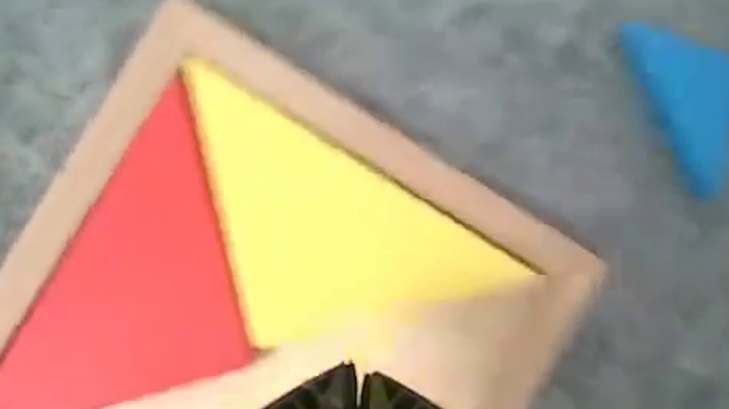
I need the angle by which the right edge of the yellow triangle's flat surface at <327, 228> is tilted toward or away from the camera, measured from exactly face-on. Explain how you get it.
Normal (right, down, forward): x=0.06, y=-0.08, z=-0.99
Result: Away by 1°.

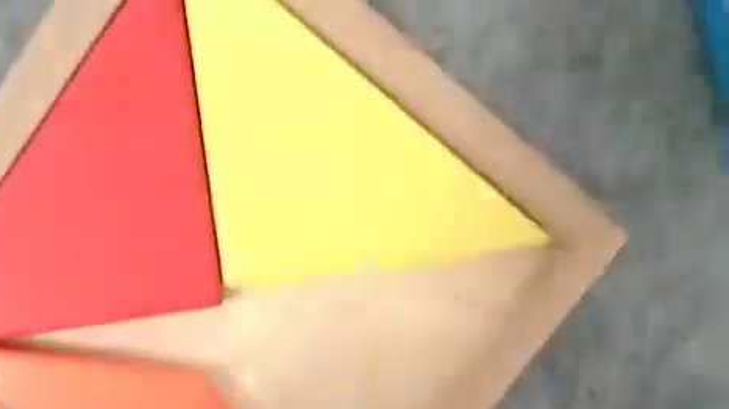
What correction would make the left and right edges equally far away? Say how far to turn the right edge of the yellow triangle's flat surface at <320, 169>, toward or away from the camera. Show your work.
Normal (right, down, forward): x=0.24, y=-0.06, z=-0.97
Result: Turn it toward the camera by 10°.

